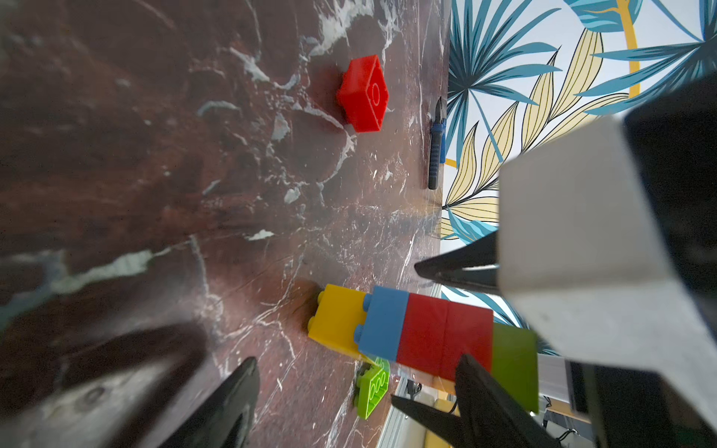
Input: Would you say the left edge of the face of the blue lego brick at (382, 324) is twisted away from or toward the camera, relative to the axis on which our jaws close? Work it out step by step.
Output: Normal (right, down, forward): x=-0.31, y=-0.54, z=-0.78
Line between the fingertips: x=1.00, y=0.00, z=0.00
Result: Away from the camera
